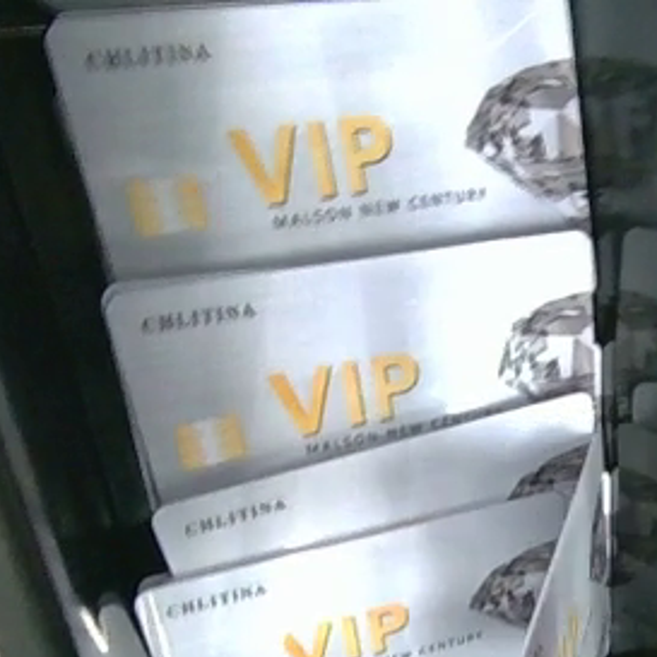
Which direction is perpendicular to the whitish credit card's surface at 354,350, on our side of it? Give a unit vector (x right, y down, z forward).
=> [0.19, 0.16, -0.97]
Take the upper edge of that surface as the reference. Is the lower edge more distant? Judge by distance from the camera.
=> yes
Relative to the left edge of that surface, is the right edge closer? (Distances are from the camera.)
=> no
